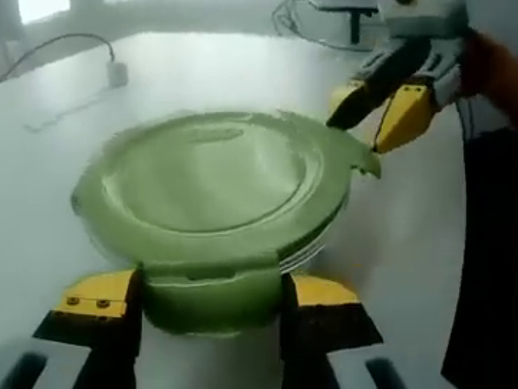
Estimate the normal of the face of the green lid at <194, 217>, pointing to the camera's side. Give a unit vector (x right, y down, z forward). x=0.07, y=-0.80, z=-0.59
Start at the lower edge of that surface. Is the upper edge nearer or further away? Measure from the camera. Further away.
